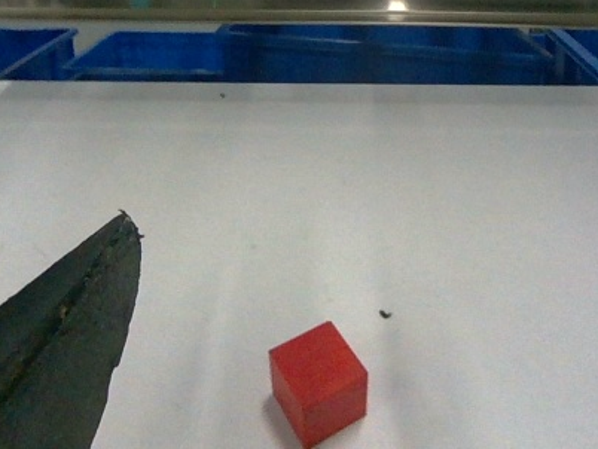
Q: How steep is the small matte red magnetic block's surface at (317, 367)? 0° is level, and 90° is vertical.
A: 5 degrees
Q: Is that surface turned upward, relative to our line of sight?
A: yes
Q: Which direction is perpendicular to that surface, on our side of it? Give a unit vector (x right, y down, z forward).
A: (-0.07, -0.69, -0.72)
